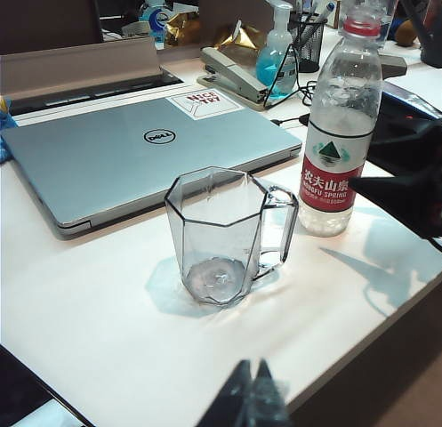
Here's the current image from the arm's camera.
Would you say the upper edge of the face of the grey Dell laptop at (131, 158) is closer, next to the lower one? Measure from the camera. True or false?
False
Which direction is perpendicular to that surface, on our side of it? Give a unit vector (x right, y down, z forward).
[0.00, -0.78, -0.63]
